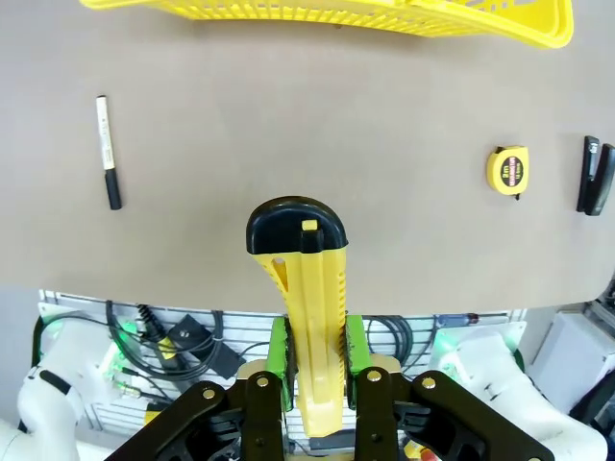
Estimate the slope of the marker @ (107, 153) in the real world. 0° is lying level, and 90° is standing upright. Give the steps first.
Ends: lower (117, 209); upper (100, 95)
Axis, upper to lower (right, down, forward): [0.09, 0.96, 0.28]
Up: [0.07, 0.33, -0.94]
Result: 3 degrees
